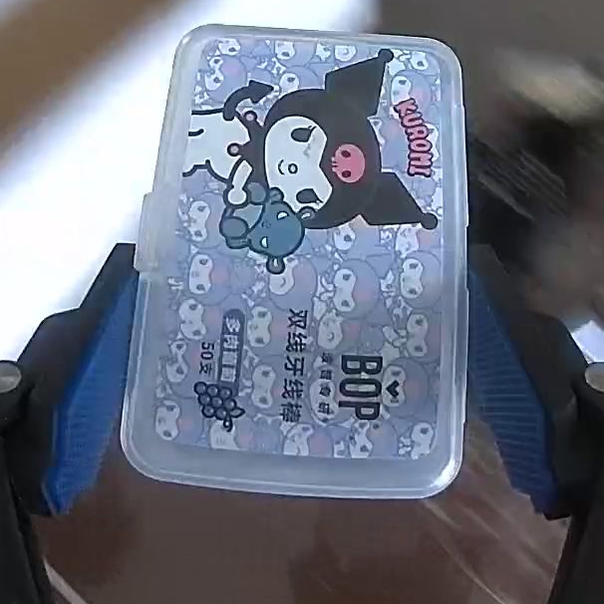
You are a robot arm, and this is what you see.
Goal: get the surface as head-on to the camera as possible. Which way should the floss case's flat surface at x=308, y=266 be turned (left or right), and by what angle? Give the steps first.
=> Normal (right, down, forward): (-0.01, -0.08, -1.00)
Result: 0 degrees
